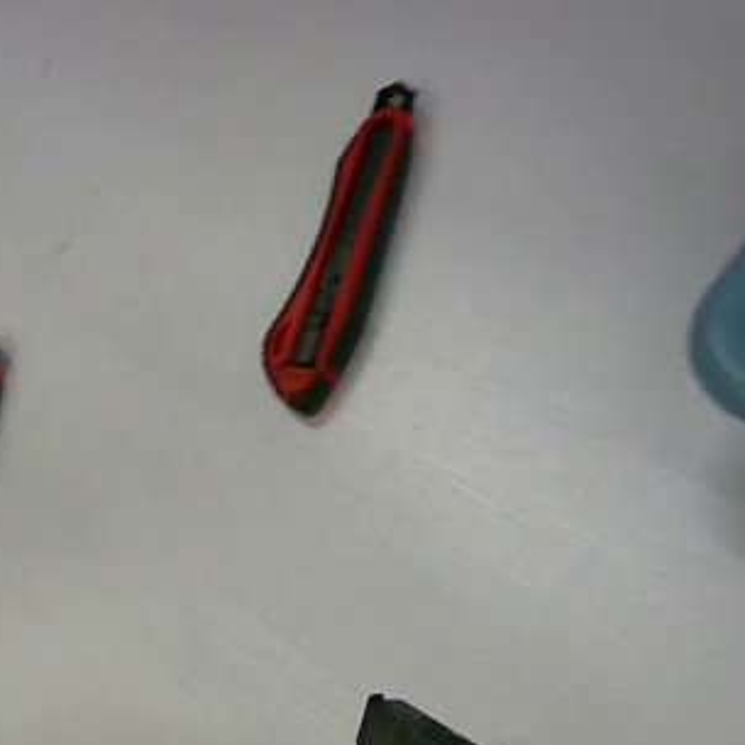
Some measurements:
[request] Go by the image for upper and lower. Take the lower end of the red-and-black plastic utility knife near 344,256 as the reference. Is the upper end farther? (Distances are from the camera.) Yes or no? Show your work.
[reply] Ends: upper 404,84; lower 291,409
Axis, lower to upper (right, down, forward): [0.29, -0.90, 0.33]
Result: Yes
